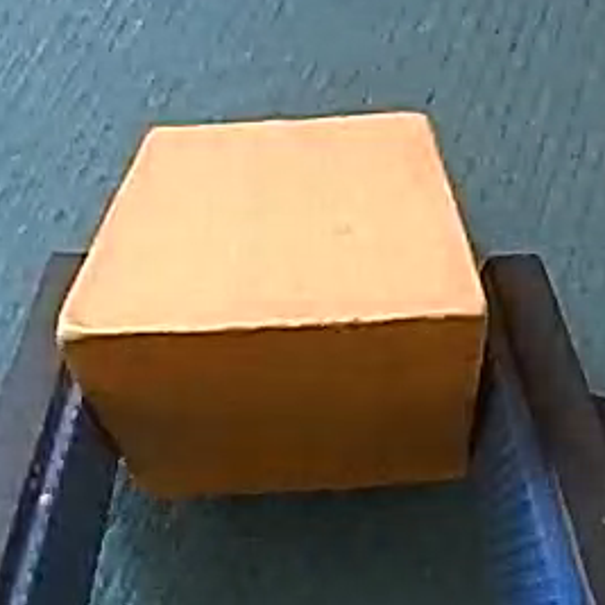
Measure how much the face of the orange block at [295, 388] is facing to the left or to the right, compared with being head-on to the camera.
to the right by 4°
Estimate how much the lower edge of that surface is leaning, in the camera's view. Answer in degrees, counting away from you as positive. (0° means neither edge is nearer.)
58
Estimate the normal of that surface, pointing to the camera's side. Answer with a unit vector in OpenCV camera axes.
x=0.04, y=0.81, z=-0.58
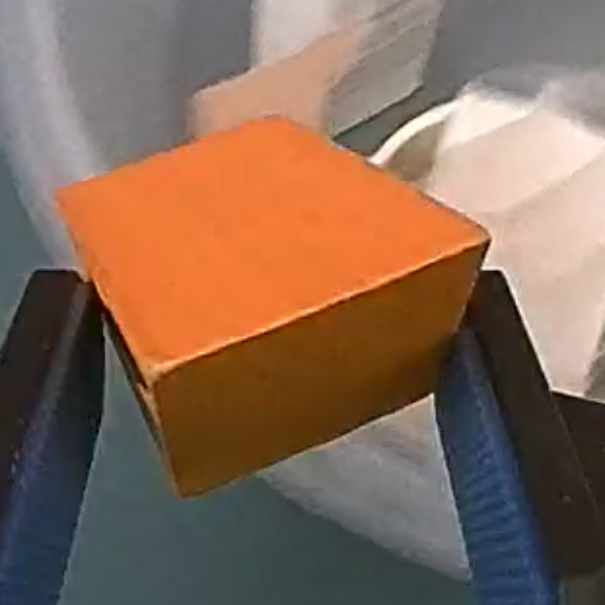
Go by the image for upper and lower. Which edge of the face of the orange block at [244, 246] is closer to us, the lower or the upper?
the lower edge
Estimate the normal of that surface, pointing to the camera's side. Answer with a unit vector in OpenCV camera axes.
x=-0.14, y=-0.78, z=-0.61
